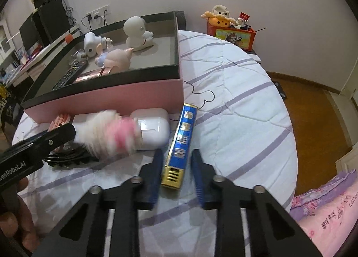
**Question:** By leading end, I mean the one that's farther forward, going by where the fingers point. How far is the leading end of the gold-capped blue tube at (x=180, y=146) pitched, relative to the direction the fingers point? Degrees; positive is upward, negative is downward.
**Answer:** 46

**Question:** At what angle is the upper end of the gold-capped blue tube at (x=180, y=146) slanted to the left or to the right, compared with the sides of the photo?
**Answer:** 15 deg to the right.

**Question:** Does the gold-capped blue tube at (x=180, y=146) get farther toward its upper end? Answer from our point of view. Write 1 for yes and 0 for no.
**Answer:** 1

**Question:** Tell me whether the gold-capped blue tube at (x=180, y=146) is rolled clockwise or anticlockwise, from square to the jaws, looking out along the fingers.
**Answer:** Clockwise.

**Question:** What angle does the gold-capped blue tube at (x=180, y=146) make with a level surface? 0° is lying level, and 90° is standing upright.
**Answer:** 3 deg.

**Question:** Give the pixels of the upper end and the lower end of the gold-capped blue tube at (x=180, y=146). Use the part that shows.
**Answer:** (x=191, y=104) and (x=169, y=187)

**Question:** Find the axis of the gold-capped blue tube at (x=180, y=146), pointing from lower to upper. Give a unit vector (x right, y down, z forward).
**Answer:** [0.24, -0.87, 0.42]

